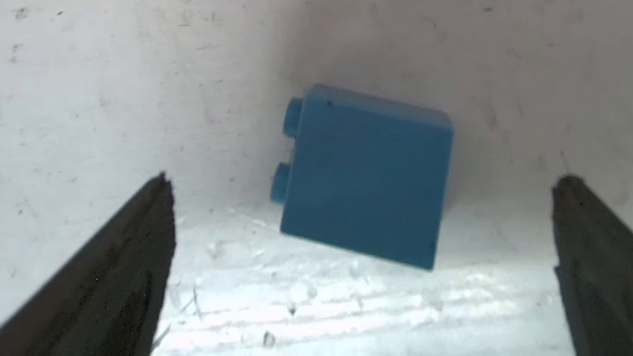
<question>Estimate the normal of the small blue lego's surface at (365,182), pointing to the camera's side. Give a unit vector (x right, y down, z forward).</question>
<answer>(-0.15, 0.32, -0.93)</answer>
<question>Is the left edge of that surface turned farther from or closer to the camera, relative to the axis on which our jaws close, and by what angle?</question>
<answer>farther by 4 deg</answer>
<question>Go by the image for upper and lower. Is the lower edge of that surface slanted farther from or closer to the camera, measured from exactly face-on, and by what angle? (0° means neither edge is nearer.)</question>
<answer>farther by 19 deg</answer>
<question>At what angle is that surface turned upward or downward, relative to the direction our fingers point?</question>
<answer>up by 34 deg</answer>
